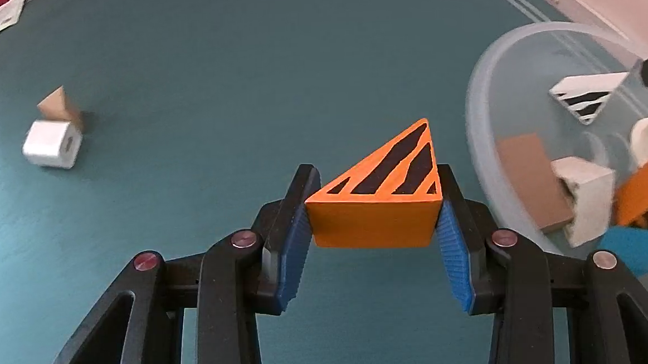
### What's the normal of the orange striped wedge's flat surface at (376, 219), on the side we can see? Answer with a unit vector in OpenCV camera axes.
[-0.10, 0.73, -0.67]

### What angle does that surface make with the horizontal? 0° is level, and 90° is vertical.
74°

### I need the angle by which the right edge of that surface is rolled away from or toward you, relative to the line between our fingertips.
Away from me by 1°

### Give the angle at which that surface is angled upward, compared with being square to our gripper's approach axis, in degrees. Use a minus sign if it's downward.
-15

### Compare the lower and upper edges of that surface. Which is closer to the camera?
The upper edge

